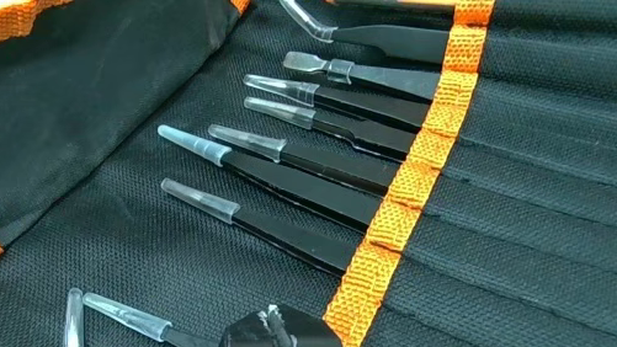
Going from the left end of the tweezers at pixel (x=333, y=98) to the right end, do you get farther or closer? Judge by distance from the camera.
Closer.
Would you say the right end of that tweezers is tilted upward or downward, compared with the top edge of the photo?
Down.
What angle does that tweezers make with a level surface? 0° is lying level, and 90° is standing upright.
1°.
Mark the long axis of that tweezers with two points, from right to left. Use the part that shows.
(x=425, y=117) and (x=244, y=80)
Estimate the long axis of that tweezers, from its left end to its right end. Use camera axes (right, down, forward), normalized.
x=0.92, y=0.26, z=-0.28
